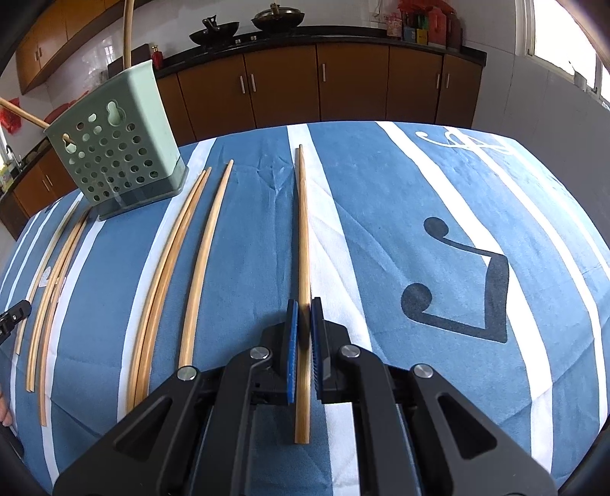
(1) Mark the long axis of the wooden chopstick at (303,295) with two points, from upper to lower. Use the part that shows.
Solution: (302,145) and (305,443)
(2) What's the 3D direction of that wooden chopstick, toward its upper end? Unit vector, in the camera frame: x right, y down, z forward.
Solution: x=-0.01, y=-0.78, z=0.63
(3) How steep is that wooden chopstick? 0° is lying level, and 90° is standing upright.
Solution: 0 degrees.
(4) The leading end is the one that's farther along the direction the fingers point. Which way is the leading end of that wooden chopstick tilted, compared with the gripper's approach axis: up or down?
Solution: Up.
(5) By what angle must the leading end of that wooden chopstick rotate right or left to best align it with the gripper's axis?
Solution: Turn it right by 1 degree.
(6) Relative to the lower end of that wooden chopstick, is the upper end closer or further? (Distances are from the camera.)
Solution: Further.
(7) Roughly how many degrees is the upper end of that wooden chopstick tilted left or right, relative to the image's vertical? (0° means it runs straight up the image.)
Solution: Left by 1 degree.
